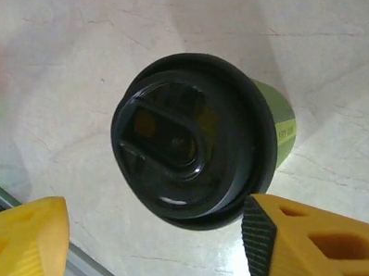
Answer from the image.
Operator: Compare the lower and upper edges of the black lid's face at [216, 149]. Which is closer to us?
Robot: upper
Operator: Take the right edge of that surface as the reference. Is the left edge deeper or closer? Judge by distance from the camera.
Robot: deeper
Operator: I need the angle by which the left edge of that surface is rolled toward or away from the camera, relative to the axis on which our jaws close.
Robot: 36° away
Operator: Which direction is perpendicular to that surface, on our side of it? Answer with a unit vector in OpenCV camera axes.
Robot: [-0.52, 0.12, -0.84]
